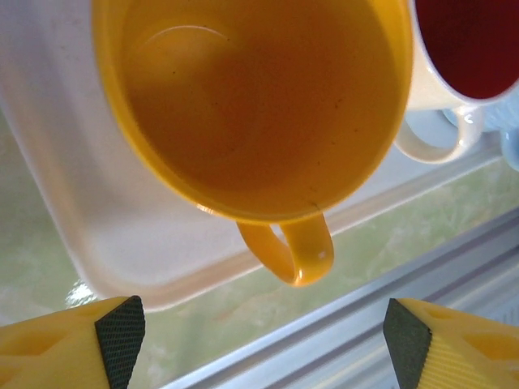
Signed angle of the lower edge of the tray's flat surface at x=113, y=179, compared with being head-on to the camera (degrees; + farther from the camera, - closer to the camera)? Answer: 5
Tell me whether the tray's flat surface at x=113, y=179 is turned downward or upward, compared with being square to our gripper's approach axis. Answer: up
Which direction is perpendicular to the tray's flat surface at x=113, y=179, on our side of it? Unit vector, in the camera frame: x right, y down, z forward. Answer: x=0.40, y=0.13, z=-0.91
